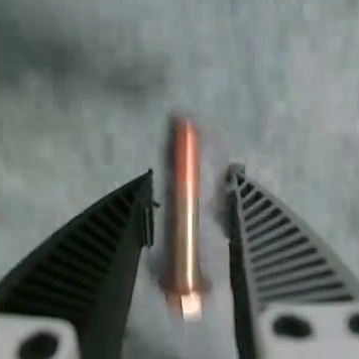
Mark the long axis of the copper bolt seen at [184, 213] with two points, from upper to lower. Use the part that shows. [186, 118] and [181, 319]
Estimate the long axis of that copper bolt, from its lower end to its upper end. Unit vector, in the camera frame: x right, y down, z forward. [0.02, -0.95, -0.33]
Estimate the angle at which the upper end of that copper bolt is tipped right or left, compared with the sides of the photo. 1° right
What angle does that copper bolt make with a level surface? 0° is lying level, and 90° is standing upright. 1°
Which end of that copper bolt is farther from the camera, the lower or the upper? the lower end
